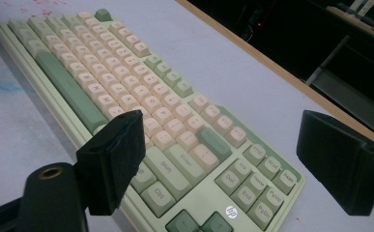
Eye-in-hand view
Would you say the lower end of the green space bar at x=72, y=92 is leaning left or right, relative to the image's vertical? right
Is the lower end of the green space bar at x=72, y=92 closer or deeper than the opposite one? closer
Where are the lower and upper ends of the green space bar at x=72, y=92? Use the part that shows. x=99, y=127 and x=40, y=52
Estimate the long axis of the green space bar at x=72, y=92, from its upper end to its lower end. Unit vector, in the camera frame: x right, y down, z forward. [0.66, 0.65, -0.38]
